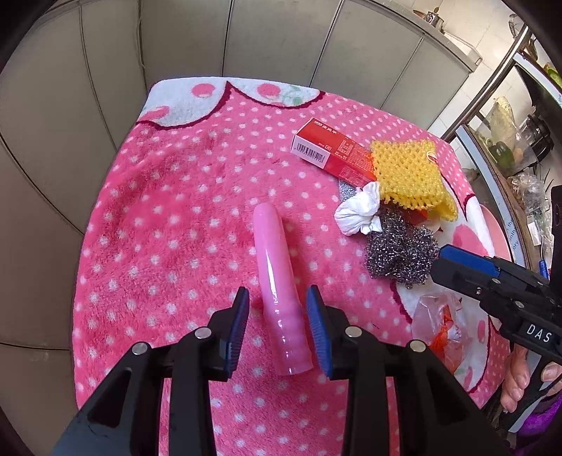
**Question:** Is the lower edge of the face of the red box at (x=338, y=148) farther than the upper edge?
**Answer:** No.

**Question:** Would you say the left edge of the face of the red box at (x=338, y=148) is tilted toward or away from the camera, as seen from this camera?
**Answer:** Toward the camera.

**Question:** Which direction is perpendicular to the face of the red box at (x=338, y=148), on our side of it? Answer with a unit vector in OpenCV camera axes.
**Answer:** [0.20, -0.46, -0.87]

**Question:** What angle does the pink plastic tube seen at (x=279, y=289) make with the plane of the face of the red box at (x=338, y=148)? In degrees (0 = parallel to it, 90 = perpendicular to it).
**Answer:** 2°.

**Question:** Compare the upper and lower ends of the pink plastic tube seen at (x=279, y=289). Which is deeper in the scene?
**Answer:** The upper end.

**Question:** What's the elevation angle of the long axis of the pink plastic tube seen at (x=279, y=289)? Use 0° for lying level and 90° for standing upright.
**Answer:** 3°.

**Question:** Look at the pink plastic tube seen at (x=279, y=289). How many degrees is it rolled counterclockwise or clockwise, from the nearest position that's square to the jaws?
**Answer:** 14° counterclockwise.

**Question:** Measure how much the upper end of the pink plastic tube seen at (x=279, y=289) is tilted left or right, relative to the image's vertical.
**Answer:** 11° left.

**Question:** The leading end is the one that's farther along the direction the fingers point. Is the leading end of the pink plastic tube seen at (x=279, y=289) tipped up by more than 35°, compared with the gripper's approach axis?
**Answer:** Yes.

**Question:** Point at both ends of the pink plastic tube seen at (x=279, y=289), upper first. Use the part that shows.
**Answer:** (x=263, y=203) and (x=295, y=374)

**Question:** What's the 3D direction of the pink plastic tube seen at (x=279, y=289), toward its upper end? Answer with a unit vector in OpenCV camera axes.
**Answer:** [-0.18, -0.87, 0.45]

